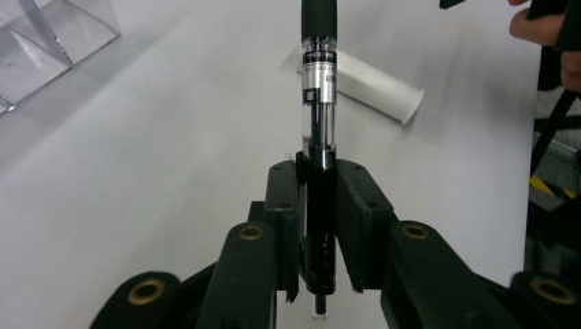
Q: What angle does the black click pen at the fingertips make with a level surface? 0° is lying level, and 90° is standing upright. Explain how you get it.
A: Ends: upper (319, 0); lower (317, 318)
Axis, lower to upper (right, down, forward): x=-0.01, y=-0.99, z=-0.17
Up: x=0.17, y=-0.46, z=-0.87
Result: 37°
